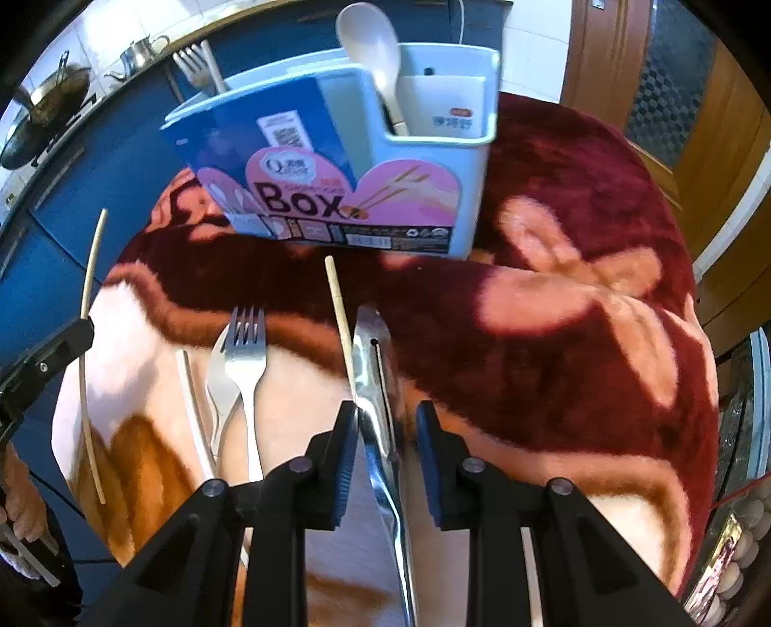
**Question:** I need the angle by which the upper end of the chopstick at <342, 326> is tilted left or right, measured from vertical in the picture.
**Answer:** 11° left

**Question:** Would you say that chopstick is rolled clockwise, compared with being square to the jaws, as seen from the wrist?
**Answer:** No

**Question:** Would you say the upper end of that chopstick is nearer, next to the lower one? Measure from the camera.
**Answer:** No

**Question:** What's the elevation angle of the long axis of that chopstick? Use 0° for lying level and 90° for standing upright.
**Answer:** 0°

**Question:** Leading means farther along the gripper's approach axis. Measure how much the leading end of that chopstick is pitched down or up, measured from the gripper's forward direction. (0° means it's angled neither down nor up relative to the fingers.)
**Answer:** 49° up

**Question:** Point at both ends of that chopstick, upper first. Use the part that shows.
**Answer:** <329, 255> and <356, 397>

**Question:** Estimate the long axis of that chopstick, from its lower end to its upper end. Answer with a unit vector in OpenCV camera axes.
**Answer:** x=-0.23, y=-0.84, z=0.50

